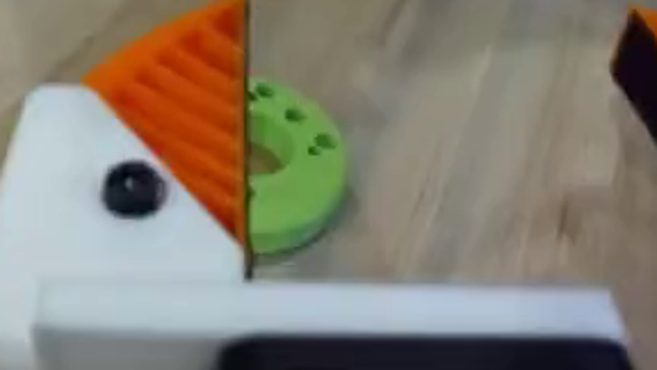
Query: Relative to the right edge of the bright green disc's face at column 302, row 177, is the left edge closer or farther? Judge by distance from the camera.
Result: Closer.
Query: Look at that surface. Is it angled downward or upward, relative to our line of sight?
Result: Up.
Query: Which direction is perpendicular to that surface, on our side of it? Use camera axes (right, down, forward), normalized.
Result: (0.22, -0.64, -0.74)
